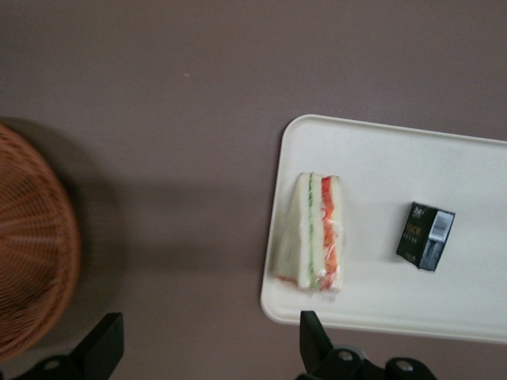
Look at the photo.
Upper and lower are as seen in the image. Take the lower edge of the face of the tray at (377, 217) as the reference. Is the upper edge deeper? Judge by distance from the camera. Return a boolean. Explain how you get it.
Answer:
Normal (right, down, forward): [0.03, 0.11, -0.99]
Result: false
